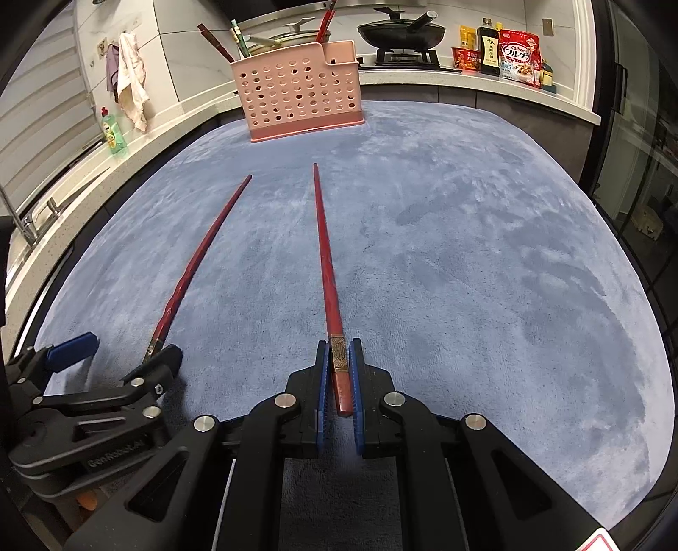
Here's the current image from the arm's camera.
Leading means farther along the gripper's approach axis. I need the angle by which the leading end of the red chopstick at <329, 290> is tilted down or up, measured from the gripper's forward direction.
35 degrees up
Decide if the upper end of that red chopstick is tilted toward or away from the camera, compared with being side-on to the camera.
Away
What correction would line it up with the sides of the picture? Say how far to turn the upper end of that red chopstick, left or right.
Turn it 7 degrees right
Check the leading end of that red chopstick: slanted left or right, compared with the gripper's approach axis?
Left
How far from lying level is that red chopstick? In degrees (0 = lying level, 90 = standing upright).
1 degree
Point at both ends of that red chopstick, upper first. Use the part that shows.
<314, 163> and <346, 416>
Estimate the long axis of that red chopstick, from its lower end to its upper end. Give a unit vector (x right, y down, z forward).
[-0.12, -0.73, 0.67]
